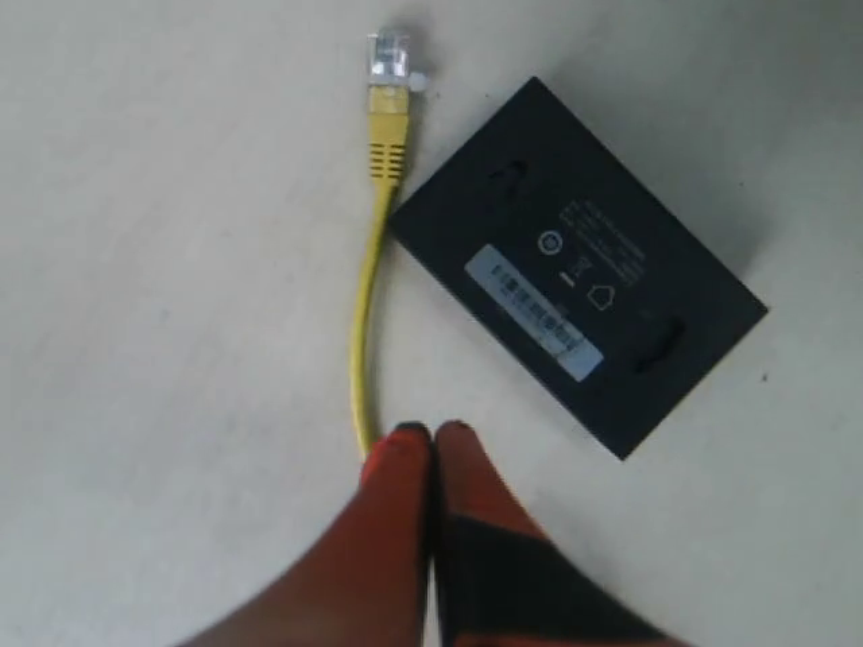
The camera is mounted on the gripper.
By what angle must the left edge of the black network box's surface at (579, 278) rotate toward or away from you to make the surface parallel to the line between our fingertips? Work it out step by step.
Normal (right, down, forward): (0.03, 0.01, -1.00)
Line between the fingertips: (1.00, 0.00, 0.00)
Result: Turn it away from me by 1 deg

